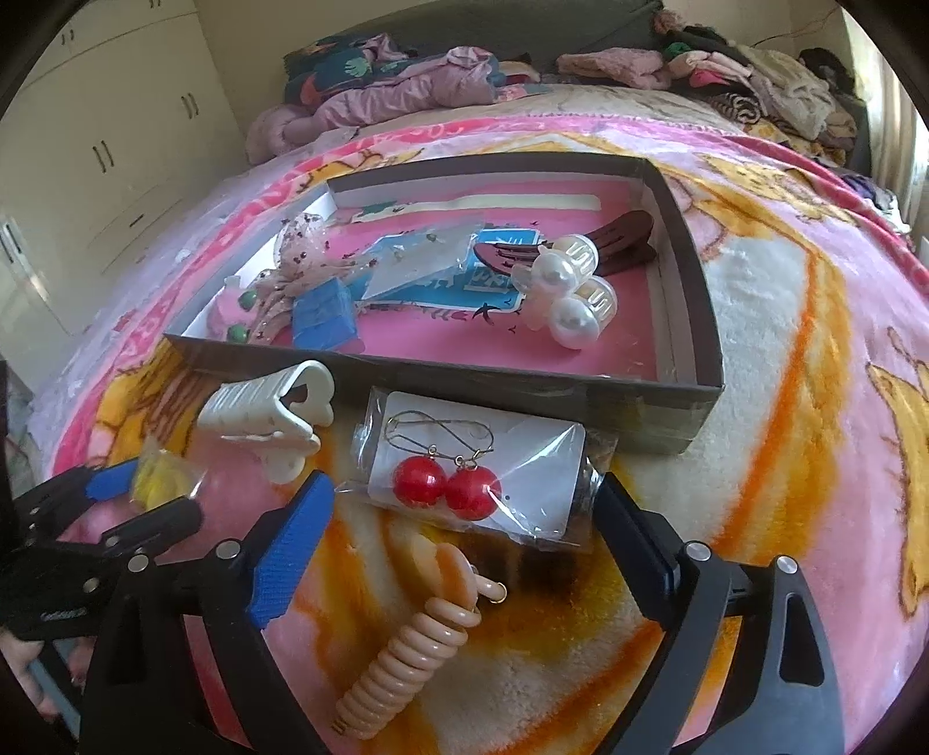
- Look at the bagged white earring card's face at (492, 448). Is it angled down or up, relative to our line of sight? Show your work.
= Normal (right, down, forward): x=-0.18, y=-0.34, z=-0.92
Result: Up.
